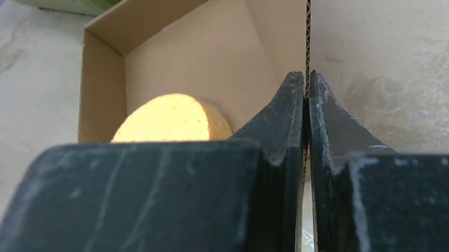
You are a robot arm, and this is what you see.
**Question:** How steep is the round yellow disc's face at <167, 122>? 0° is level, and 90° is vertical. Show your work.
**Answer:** Normal (right, down, forward): [-0.49, -0.38, -0.78]
Up: [-0.54, -0.36, -0.76]
Result: 3°.

